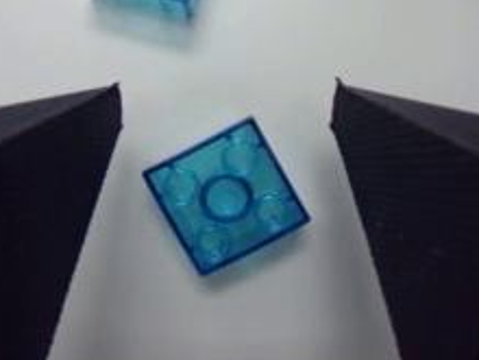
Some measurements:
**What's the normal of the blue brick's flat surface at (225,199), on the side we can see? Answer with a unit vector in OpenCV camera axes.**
(0.04, 0.14, -0.99)

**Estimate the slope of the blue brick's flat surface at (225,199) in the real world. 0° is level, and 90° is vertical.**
0 degrees

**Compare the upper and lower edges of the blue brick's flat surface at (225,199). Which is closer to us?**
the upper edge

